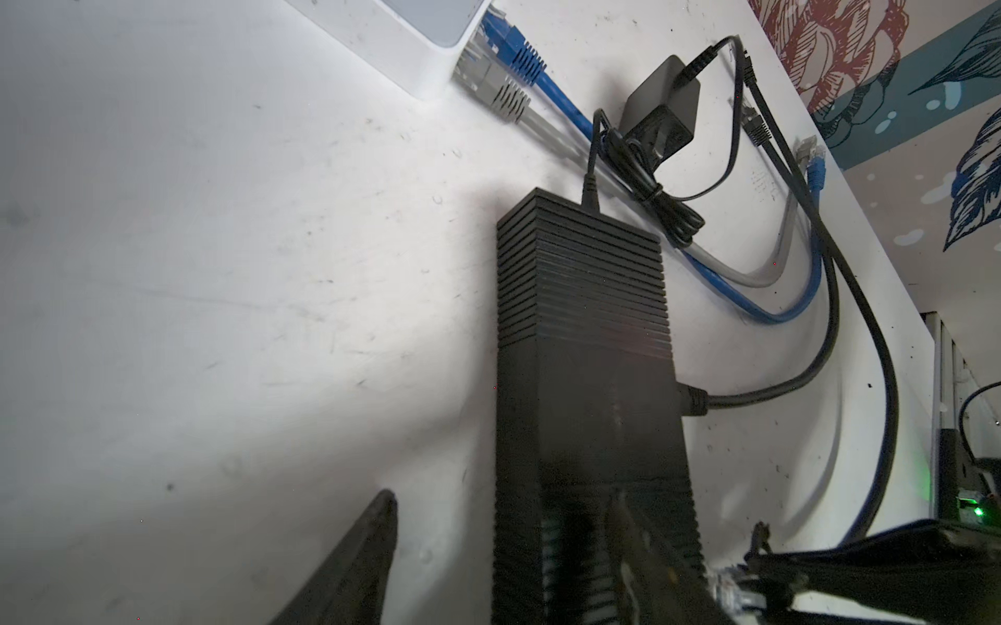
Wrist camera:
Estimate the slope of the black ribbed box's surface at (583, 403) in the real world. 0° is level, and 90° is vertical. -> 1°
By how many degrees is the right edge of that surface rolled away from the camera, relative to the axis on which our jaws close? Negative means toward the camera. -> 28
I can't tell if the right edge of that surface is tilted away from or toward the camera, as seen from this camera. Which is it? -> away from the camera
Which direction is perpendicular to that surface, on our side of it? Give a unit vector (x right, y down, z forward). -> (0.48, -0.25, -0.84)
